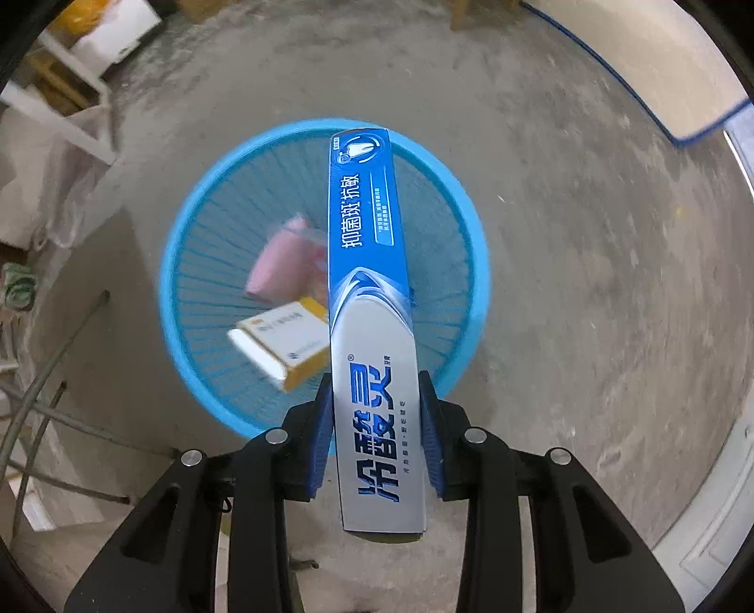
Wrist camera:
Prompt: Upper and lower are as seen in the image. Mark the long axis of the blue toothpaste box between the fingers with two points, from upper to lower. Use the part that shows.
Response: <356, 128> and <388, 535>

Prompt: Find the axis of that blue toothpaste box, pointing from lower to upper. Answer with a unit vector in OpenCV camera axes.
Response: (-0.08, -0.94, 0.34)

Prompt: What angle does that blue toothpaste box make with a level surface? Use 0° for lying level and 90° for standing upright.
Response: 16 degrees

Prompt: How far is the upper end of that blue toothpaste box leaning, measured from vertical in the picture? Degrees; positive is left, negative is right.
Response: 4

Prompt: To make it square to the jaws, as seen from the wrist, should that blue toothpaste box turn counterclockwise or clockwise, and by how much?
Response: turn it 5 degrees clockwise

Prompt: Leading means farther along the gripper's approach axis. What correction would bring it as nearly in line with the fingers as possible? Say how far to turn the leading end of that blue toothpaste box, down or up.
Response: turn it 56 degrees down

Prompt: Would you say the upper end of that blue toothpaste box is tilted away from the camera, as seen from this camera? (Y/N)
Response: Y

